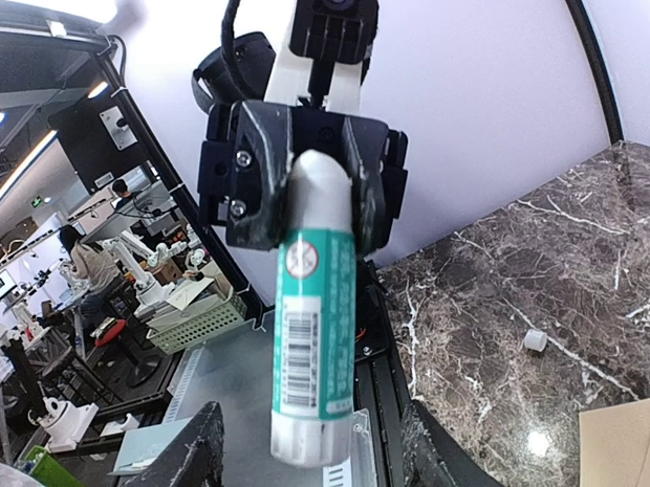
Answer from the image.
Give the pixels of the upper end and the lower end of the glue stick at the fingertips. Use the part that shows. [321, 150] and [310, 467]
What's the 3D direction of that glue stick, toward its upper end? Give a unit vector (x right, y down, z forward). [0.03, -0.98, 0.20]
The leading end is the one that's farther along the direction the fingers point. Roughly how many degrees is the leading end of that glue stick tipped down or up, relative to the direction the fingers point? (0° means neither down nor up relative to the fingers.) Up by 52°
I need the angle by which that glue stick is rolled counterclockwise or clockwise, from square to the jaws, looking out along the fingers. Clockwise by 3°
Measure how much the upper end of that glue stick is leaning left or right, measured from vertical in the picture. Right by 2°
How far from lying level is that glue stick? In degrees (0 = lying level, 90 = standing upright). 45°
